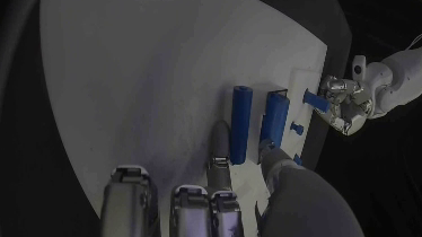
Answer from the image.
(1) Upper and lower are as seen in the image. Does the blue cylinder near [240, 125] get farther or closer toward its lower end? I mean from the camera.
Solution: Farther
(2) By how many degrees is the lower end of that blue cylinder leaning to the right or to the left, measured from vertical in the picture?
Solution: 5 degrees left
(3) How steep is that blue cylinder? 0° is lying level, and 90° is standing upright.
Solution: 3 degrees
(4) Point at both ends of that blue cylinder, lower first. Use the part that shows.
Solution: [237, 164] and [243, 86]
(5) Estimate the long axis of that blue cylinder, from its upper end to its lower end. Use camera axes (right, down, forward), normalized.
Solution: x=-0.02, y=0.96, z=0.28
